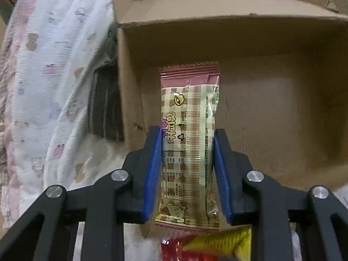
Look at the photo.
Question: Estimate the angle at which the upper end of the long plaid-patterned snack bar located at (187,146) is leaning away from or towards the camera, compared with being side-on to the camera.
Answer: 8° away

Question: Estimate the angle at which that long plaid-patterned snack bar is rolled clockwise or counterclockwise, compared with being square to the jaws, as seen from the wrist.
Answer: 1° clockwise

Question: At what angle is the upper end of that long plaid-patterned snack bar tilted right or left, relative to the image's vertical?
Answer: 1° right

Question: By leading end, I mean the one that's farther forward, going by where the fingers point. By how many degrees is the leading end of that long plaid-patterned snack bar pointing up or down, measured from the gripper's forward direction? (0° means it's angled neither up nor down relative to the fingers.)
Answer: 50° up

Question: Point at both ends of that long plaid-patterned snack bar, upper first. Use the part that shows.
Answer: (187,62) and (186,230)

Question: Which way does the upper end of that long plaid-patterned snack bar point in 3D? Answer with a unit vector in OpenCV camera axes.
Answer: (0.03, -0.98, 0.19)

